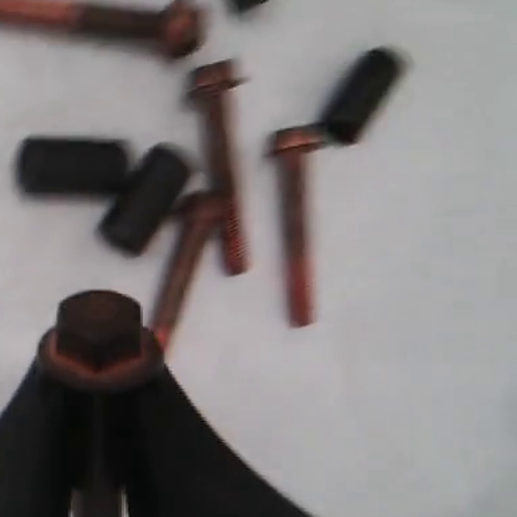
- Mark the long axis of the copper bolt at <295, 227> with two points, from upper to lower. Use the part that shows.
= <288, 128> and <302, 326>
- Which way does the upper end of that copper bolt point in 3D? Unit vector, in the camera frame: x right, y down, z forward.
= x=-0.07, y=-0.95, z=-0.29
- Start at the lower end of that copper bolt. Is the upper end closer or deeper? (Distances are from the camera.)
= closer
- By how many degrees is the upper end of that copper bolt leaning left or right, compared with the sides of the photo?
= 4° left
